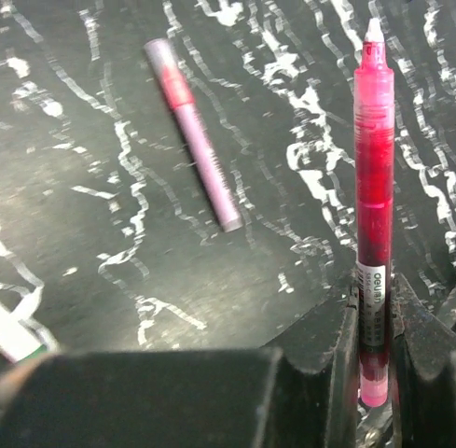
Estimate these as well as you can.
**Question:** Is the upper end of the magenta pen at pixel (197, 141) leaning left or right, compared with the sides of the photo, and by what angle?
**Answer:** Left by 23 degrees.

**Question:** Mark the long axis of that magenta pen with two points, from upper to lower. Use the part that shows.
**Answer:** (155, 39) and (234, 229)

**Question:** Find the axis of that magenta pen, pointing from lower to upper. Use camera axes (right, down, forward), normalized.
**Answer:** [-0.37, -0.93, -0.02]

